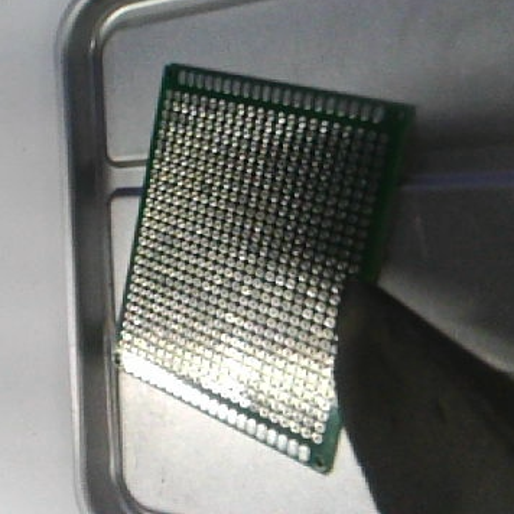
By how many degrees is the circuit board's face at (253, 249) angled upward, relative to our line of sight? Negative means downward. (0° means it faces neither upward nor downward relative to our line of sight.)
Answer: -7
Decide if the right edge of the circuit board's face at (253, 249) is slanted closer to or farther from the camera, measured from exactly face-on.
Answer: closer
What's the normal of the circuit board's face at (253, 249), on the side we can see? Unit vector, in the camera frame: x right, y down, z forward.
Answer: [-0.48, 0.11, -0.87]
